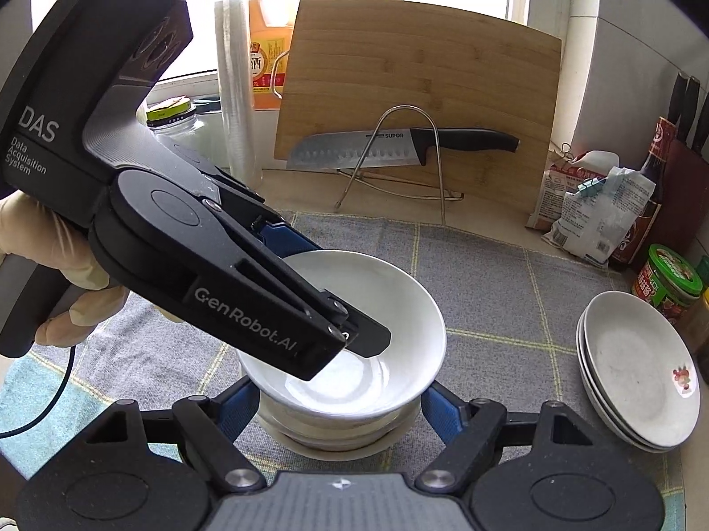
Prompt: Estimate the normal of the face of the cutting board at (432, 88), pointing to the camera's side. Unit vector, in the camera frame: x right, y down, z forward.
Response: x=-0.24, y=0.28, z=-0.93

